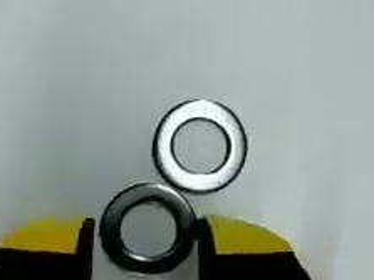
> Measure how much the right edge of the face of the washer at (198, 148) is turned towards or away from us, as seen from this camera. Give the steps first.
Normal (right, down, forward): x=0.13, y=-0.12, z=-0.98
Result: Away from us by 10°
